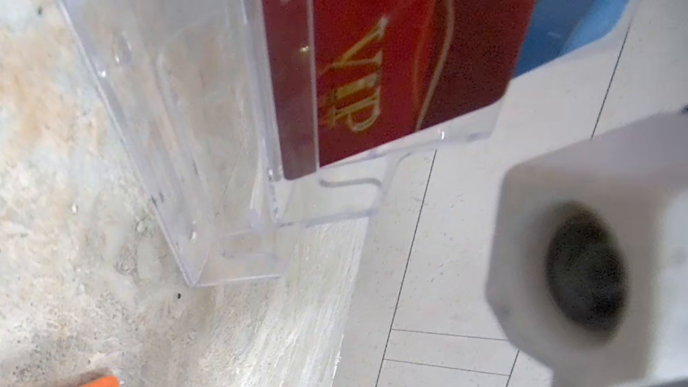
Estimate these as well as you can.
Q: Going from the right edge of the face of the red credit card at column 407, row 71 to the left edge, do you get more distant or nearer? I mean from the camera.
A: nearer
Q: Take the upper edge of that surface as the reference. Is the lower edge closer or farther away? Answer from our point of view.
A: farther away
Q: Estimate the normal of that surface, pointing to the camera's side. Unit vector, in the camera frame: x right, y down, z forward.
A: x=0.28, y=0.70, z=-0.65
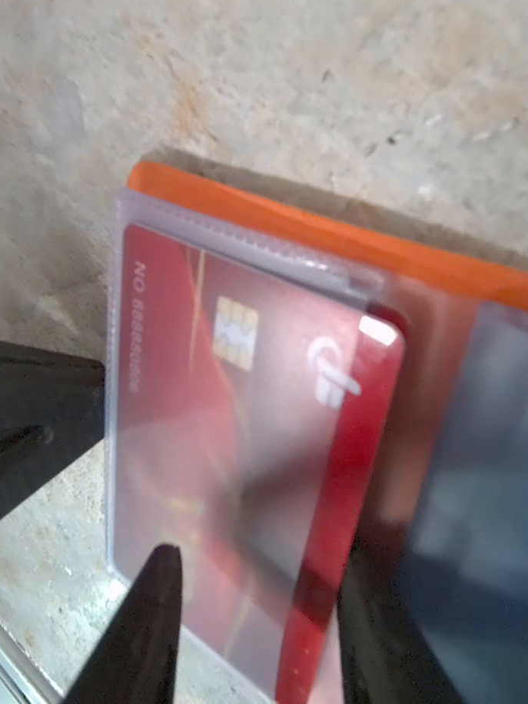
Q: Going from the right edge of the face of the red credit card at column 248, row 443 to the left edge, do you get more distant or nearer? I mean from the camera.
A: more distant
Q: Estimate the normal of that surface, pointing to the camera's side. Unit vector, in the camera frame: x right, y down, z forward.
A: x=-0.51, y=0.36, z=-0.78
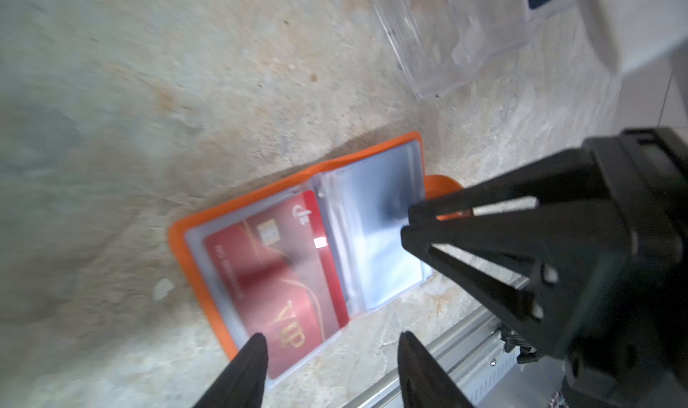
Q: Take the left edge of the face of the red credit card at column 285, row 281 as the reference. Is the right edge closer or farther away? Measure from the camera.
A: farther away
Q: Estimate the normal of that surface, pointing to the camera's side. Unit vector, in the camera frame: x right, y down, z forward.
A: x=0.55, y=0.17, z=-0.82
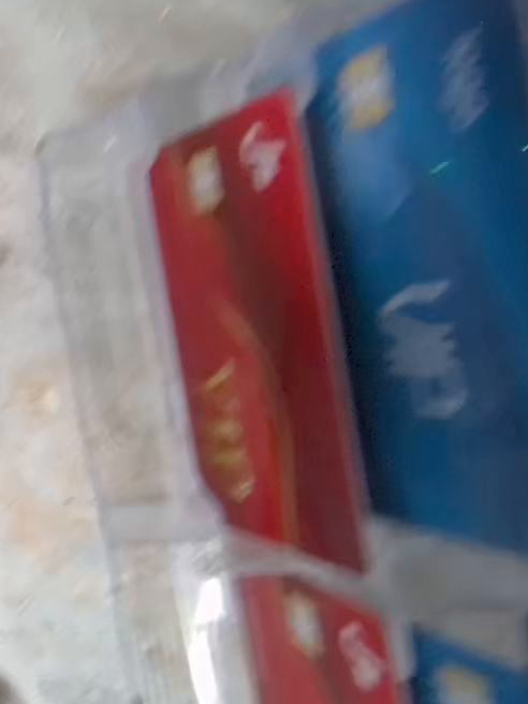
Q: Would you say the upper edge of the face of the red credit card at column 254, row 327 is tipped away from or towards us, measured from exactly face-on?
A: towards us
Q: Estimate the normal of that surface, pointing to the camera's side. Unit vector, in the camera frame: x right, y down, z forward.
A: x=-0.67, y=0.22, z=-0.70
